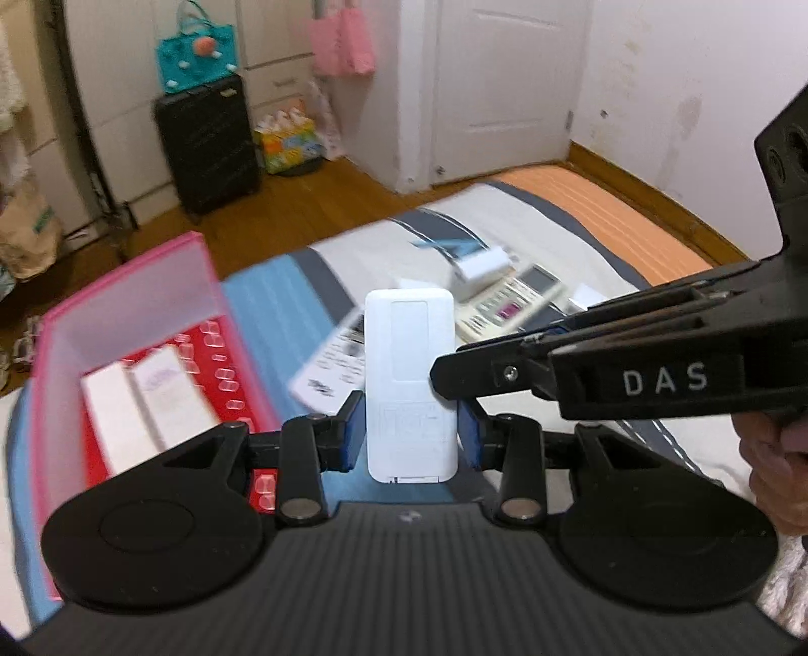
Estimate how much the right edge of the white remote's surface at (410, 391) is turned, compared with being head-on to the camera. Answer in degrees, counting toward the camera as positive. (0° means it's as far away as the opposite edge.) -1
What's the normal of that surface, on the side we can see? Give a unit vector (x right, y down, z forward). (0.00, -0.16, -0.99)
